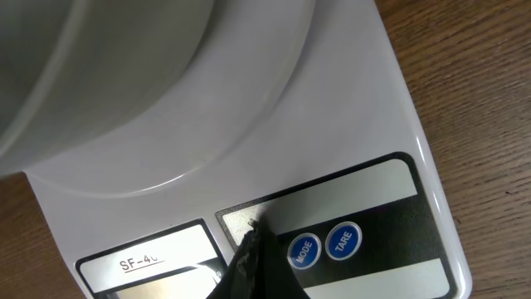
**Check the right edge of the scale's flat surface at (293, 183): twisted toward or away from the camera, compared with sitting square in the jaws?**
Toward.

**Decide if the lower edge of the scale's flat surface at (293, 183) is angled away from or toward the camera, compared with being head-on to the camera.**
Away.

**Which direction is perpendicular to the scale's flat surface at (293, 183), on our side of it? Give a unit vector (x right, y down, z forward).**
[-0.19, 0.19, -0.96]

